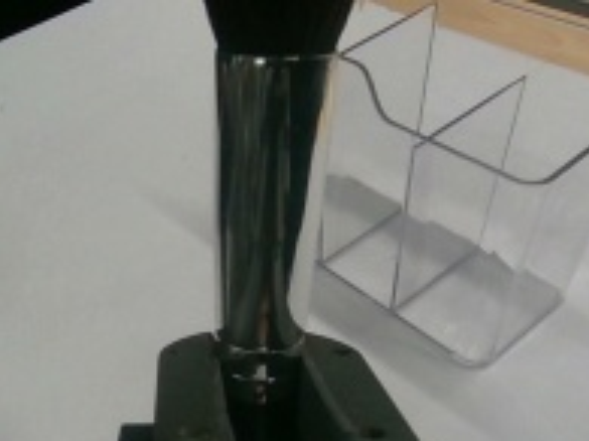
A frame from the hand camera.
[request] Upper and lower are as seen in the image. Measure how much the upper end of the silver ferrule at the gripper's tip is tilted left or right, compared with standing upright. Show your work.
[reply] Ends: upper (282, 54); lower (260, 385)
Axis, lower to upper (right, down, forward): (0.07, -0.93, -0.36)
Up: (-0.03, -0.77, -0.64)
Result: right by 7 deg
